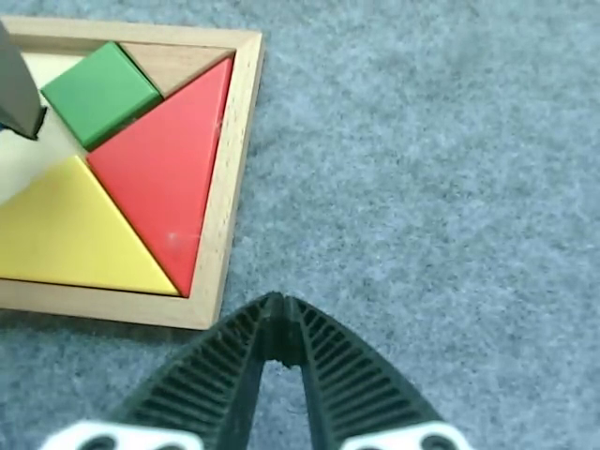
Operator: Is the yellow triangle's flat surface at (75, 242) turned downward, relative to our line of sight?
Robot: no
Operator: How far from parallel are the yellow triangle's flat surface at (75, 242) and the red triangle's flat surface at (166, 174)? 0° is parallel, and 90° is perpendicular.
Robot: 1°
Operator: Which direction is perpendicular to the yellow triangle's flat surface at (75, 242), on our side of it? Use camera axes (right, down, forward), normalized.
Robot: x=-0.05, y=-0.27, z=-0.96
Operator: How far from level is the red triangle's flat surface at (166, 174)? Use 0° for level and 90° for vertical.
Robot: 1°
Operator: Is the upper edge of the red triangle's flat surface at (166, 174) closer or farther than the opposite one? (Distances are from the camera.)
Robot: farther
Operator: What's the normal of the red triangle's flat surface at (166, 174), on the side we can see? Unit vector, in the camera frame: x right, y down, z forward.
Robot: x=-0.04, y=-0.28, z=-0.96
